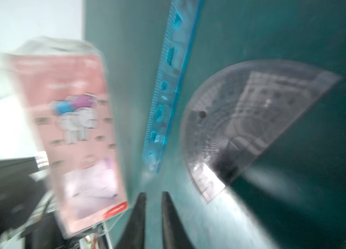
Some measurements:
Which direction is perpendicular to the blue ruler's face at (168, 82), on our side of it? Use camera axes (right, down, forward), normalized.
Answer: (-0.70, 0.05, -0.71)
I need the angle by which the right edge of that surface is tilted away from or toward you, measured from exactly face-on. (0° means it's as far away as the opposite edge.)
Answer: Toward by 47 deg.
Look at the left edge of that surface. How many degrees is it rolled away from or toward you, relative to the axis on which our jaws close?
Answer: Away by 54 deg.
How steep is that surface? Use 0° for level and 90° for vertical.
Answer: 0 deg.
